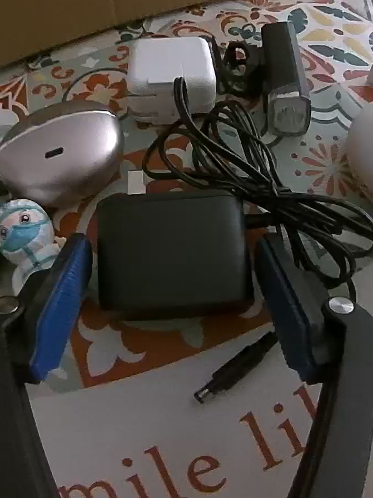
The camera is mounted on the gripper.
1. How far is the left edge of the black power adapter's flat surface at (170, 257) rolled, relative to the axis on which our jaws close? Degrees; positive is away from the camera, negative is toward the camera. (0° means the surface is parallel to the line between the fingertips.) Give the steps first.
Normal (right, down, forward): [-0.02, -0.26, -0.97]
Line between the fingertips: [1.00, 0.00, 0.05]
Result: 4
